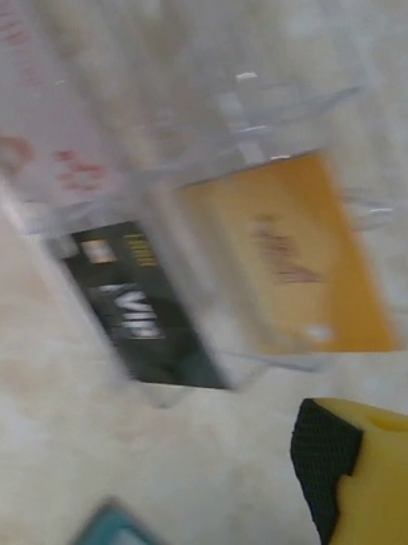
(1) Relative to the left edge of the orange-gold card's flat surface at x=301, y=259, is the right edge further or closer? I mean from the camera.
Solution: closer
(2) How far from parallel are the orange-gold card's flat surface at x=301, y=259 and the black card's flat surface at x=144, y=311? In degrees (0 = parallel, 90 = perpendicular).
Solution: 2 degrees
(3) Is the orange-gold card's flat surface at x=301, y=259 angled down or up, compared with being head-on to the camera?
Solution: down
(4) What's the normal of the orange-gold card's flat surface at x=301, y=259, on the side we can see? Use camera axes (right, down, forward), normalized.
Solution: x=-0.31, y=0.57, z=-0.76
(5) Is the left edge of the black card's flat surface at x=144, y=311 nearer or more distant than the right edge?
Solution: more distant
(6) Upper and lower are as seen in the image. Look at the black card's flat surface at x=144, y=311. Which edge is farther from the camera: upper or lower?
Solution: lower
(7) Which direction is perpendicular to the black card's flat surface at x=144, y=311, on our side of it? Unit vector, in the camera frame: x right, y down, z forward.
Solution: x=-0.33, y=0.57, z=-0.75
